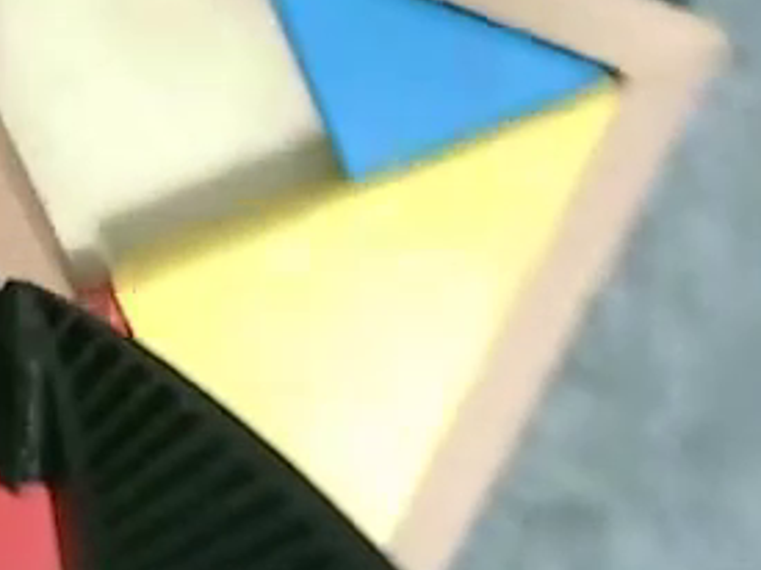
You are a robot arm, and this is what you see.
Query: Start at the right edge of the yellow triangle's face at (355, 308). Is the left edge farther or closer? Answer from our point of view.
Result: closer
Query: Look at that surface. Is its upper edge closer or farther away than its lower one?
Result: closer
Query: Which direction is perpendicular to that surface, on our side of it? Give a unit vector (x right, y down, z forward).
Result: [0.20, 0.40, -0.89]
